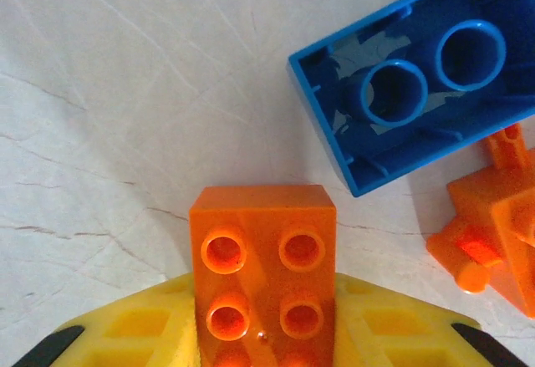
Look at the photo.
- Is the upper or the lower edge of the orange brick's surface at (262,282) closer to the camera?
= The upper edge
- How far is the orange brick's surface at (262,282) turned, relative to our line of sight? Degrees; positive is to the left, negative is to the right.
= 2
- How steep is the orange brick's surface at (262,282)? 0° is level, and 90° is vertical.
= 4°
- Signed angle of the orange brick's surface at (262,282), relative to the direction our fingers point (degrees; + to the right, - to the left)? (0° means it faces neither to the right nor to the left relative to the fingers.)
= -2
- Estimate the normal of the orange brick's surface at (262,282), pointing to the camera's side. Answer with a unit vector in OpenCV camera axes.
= x=-0.02, y=0.18, z=-0.98
